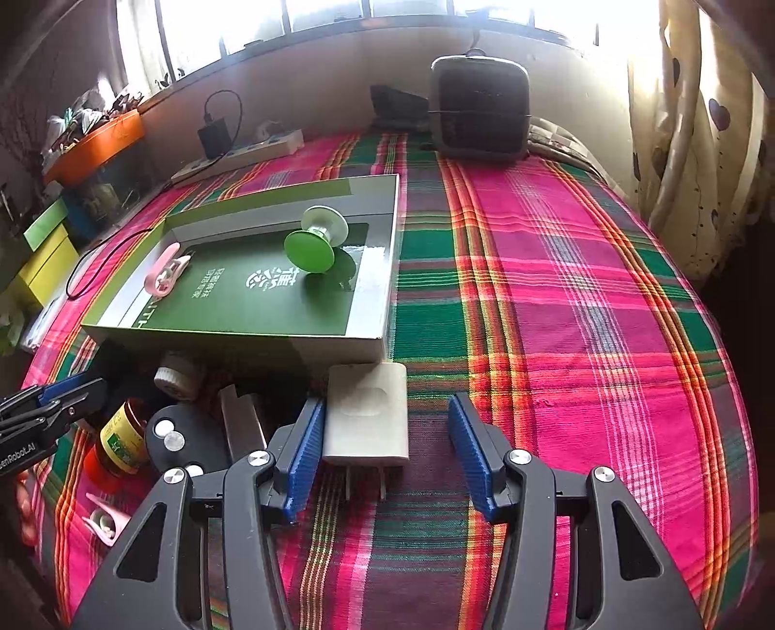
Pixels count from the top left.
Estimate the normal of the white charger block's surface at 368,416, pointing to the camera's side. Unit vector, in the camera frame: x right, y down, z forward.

[-0.07, -0.62, -0.78]

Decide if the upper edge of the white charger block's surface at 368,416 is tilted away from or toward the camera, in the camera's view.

Away.

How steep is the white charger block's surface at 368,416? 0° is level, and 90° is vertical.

3°.

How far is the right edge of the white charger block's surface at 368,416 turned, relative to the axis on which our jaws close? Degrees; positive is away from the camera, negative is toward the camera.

-4

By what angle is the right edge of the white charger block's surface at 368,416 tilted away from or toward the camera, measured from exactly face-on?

7° toward.

